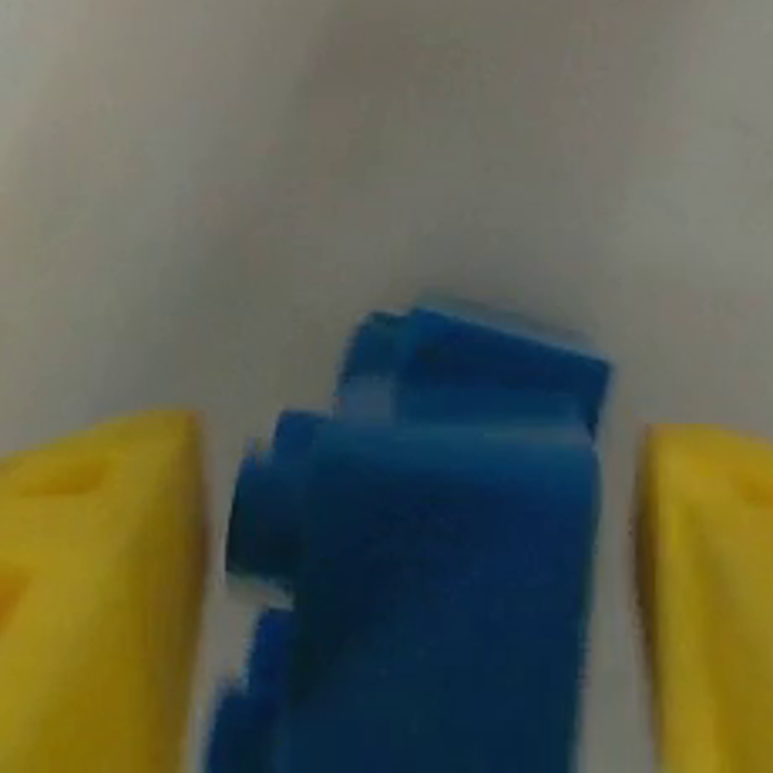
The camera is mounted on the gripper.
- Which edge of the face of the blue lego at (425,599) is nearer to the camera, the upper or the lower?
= the upper edge
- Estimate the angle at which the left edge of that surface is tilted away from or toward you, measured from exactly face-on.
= 0 degrees
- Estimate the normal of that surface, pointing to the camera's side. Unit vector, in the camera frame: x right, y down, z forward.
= (-0.02, 0.15, -0.99)
